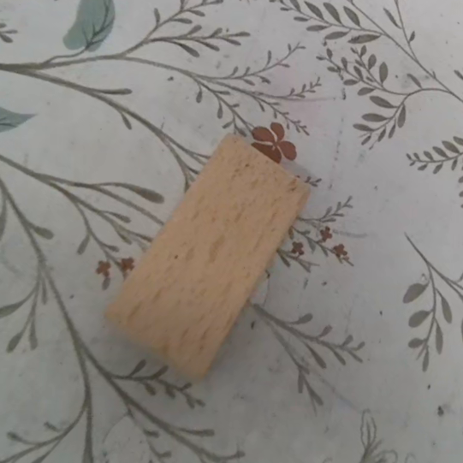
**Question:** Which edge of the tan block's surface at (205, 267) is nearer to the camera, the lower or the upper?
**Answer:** The lower edge

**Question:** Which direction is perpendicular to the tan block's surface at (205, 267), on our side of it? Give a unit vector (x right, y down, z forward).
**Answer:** (0.10, -0.27, -0.96)

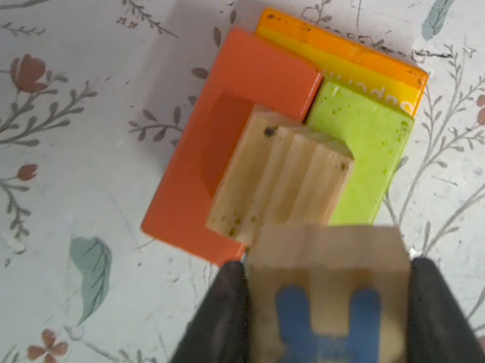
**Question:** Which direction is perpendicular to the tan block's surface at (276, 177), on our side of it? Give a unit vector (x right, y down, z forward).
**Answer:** (-0.06, 0.34, -0.94)

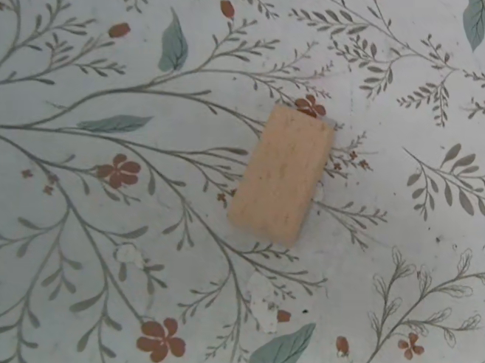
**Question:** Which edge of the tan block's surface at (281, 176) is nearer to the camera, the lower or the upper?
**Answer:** The lower edge

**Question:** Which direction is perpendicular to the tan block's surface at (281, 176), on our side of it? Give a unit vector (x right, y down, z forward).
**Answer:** (-0.15, -0.38, -0.91)

